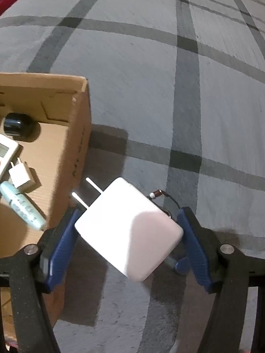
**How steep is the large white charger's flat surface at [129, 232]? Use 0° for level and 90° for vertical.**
9 deg

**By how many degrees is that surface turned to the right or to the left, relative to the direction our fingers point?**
2 deg left

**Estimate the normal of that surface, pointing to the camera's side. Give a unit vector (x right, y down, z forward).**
[-0.02, -0.22, -0.98]

